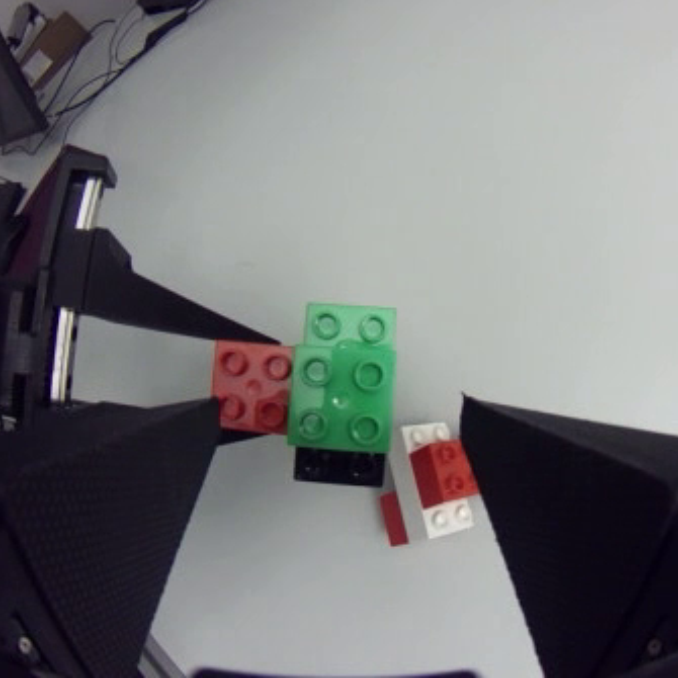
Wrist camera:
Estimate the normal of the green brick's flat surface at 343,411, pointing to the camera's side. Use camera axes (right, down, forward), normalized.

x=-0.09, y=-0.03, z=-1.00

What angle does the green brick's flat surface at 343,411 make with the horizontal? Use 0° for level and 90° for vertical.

27 degrees

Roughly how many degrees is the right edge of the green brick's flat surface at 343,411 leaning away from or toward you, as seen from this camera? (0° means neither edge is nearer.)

5 degrees toward me

